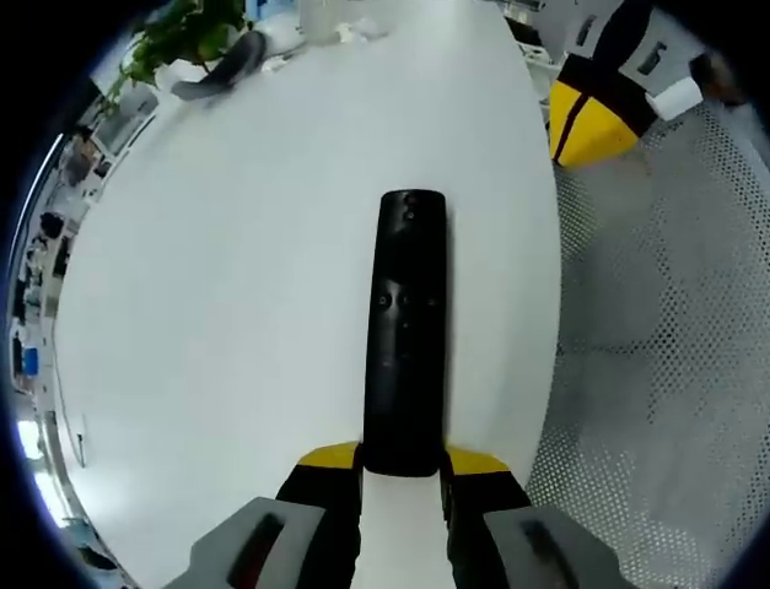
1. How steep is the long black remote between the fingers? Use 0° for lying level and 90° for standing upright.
4°
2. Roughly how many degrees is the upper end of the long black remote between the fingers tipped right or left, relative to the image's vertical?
2° right
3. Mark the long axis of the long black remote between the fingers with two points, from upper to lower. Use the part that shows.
column 412, row 190 and column 401, row 476
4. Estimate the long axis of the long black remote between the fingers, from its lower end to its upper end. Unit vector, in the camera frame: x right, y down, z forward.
x=0.05, y=-0.98, z=0.20
